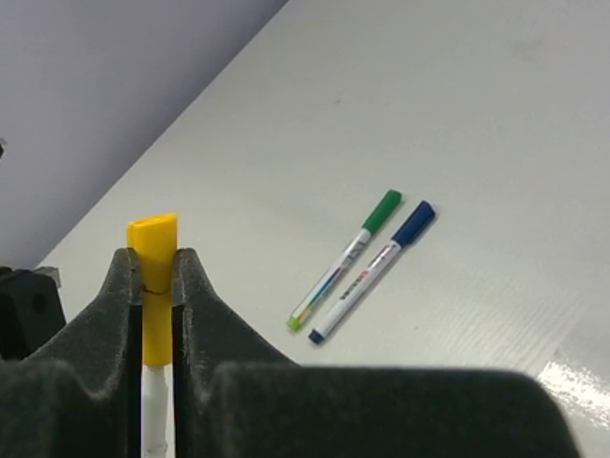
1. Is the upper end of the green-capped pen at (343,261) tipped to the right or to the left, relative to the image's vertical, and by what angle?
To the right by 39°
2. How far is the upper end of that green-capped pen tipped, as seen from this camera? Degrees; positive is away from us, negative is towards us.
18
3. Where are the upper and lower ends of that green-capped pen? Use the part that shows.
(399,192) and (289,329)
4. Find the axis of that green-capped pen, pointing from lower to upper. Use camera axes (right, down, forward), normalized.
(0.60, -0.74, 0.30)
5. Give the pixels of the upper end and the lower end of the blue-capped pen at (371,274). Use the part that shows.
(432,205) and (311,341)
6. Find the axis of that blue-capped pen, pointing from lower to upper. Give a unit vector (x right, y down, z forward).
(0.65, -0.72, 0.24)
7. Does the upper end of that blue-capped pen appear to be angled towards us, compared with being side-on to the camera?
No
